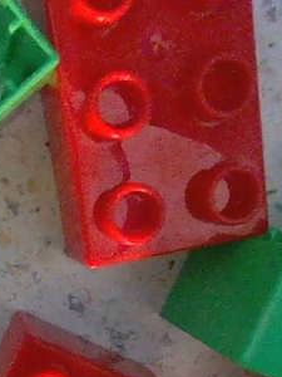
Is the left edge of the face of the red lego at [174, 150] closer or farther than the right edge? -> Closer
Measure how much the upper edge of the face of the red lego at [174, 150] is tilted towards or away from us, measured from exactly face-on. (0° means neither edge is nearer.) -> Away from us by 4°
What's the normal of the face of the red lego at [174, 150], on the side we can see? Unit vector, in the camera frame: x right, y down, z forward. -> (0.27, 0.01, -0.96)
